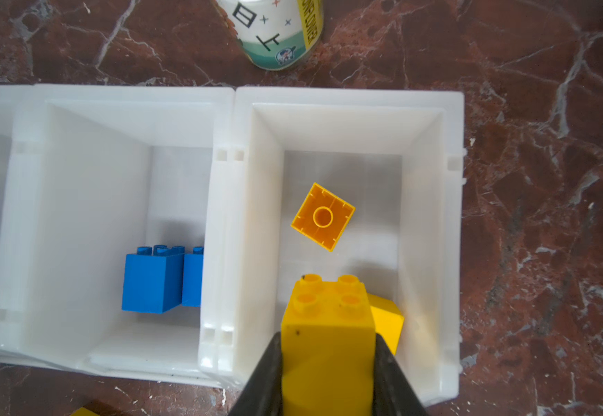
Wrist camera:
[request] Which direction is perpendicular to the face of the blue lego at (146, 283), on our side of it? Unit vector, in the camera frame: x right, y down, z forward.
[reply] [-0.15, -0.07, -0.99]
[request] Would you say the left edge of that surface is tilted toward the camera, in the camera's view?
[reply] no
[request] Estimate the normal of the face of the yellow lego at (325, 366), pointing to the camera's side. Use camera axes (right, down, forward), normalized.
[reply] [-0.12, 0.09, -0.99]
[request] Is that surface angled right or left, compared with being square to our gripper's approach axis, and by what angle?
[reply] left by 2 deg
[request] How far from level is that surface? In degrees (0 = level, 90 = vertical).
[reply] 9 deg
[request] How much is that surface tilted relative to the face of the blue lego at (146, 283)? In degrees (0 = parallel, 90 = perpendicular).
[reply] 9 deg
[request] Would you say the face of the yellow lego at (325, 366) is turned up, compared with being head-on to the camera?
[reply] no
